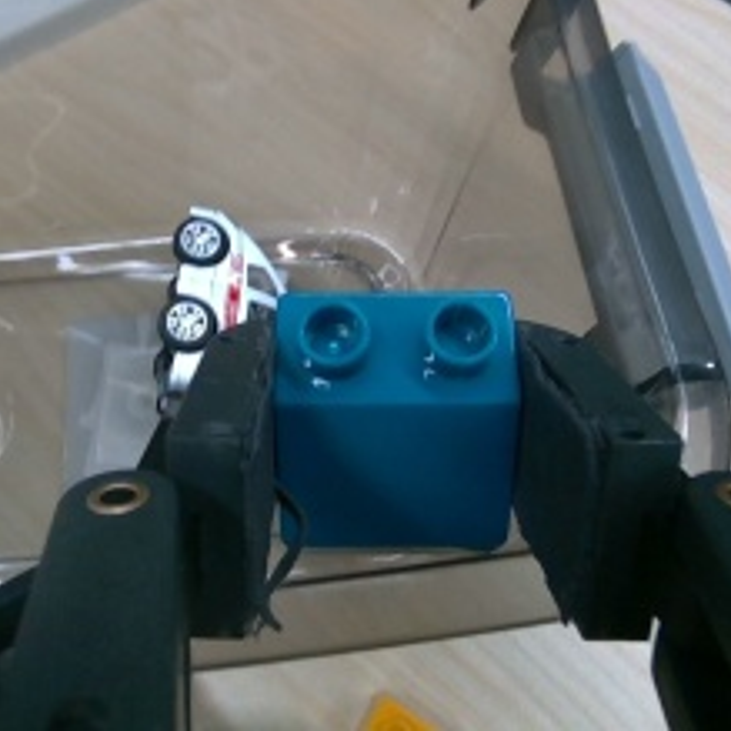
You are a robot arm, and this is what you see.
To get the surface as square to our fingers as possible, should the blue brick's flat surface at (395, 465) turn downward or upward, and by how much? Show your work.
Normal (right, down, forward): [0.02, 0.37, -0.93]
Fingers: [-0.05, -0.35, 0.93]
Result: turn it up by 1°
